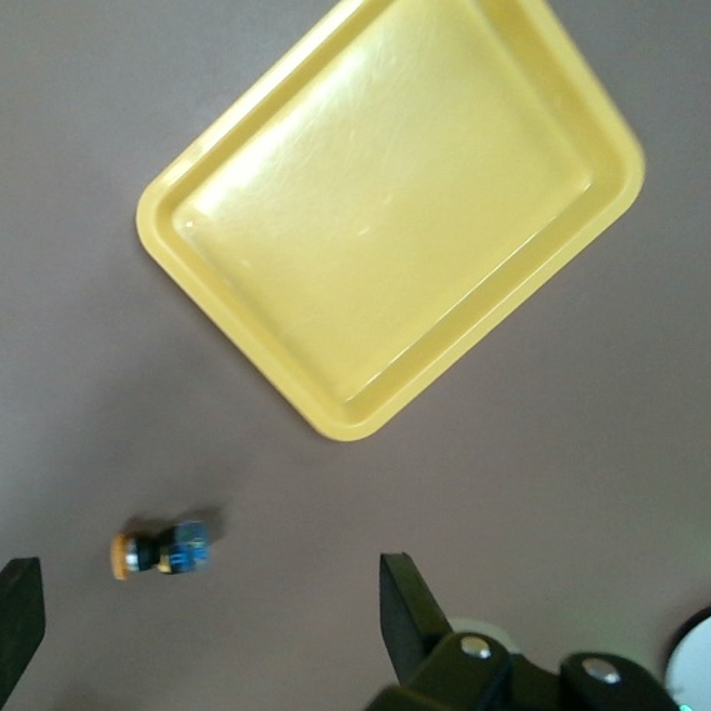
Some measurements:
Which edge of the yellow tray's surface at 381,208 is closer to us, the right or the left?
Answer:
left
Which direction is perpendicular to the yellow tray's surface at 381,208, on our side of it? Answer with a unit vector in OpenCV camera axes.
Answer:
[0.26, 0.23, -0.94]
